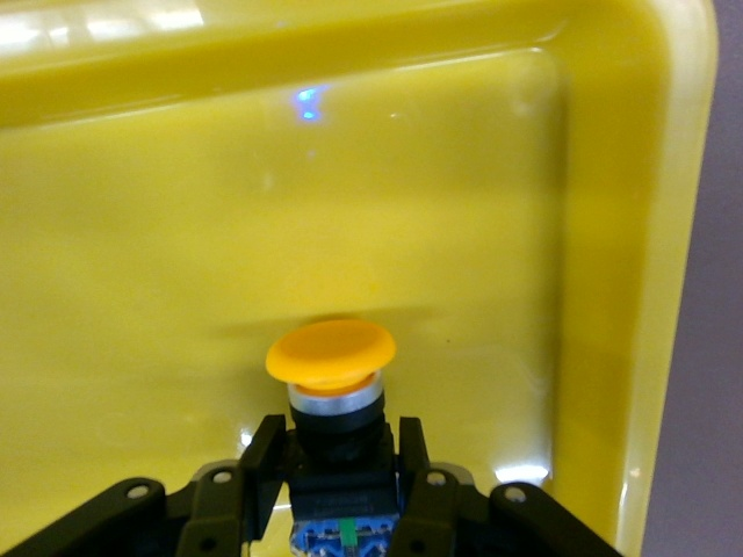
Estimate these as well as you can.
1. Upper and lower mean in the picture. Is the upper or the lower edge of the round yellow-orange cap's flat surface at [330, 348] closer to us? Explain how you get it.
Normal (right, down, forward): (-0.10, -0.93, -0.37)
Result: Lower.
